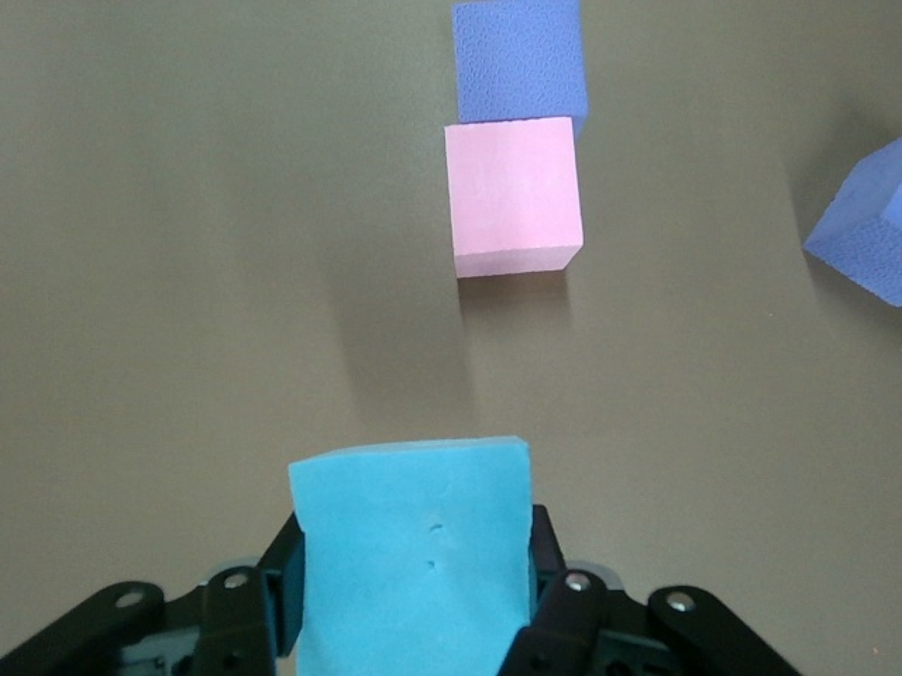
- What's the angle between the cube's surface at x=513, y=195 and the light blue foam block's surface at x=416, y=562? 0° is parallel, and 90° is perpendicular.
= 2 deg
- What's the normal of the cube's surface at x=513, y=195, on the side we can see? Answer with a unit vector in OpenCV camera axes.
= (-0.04, -0.07, -1.00)
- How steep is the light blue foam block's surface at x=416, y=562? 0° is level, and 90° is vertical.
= 2 deg
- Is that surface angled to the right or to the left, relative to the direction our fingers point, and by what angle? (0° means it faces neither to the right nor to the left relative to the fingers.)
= To the left by 1 deg
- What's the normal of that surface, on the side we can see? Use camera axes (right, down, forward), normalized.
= (-0.02, -0.08, -1.00)
